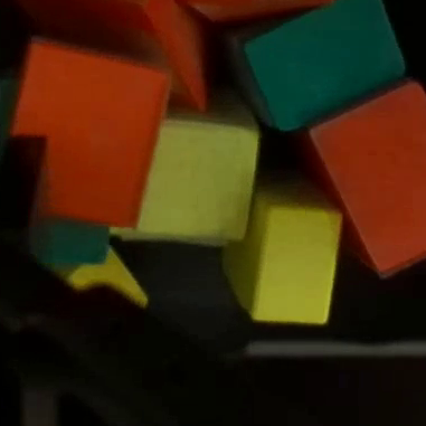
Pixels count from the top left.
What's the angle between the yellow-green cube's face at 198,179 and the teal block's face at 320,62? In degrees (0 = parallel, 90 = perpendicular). 3 degrees.
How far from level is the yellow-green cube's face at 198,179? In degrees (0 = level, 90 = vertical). 4 degrees.
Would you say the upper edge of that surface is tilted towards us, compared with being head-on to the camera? Yes.
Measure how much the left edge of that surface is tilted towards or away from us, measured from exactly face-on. Towards by 11 degrees.
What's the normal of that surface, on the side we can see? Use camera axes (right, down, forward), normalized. (0.20, 0.35, -0.91)
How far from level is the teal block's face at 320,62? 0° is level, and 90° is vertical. 2 degrees.
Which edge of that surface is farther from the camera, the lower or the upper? Lower.
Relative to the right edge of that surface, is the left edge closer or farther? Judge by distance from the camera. Closer.
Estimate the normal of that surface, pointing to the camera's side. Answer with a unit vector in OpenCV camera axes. (0.16, 0.33, -0.93)
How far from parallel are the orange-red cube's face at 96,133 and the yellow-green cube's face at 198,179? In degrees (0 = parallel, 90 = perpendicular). 9 degrees.
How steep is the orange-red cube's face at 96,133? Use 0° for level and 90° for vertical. 8 degrees.
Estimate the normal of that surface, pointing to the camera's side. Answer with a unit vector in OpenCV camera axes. (0.27, 0.20, -0.94)
